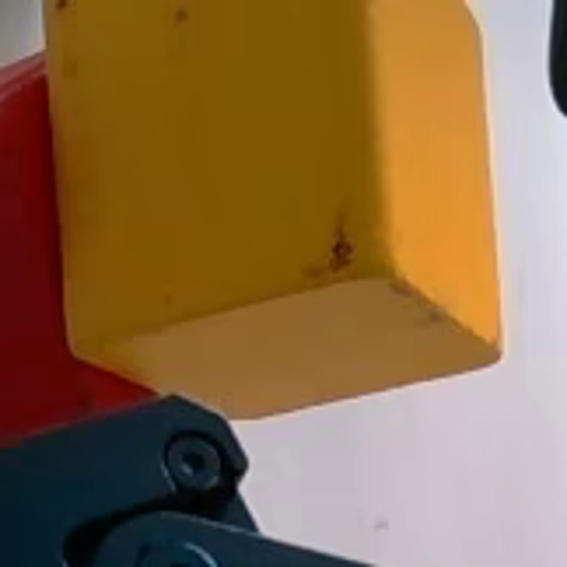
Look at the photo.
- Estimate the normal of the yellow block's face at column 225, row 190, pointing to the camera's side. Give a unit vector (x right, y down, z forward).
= [-0.39, -0.30, -0.87]
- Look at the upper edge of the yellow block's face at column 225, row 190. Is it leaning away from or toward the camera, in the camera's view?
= away
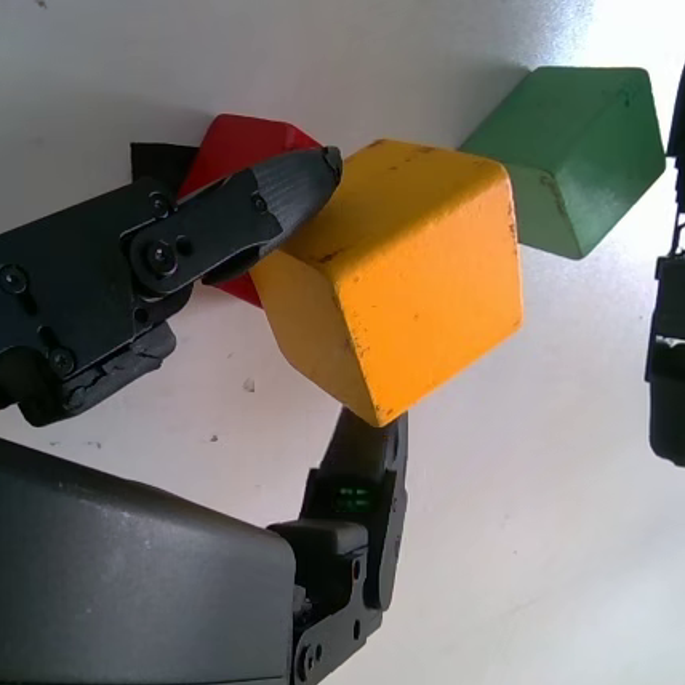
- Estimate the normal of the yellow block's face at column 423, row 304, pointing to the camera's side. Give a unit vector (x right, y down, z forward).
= [0.56, 0.34, -0.75]
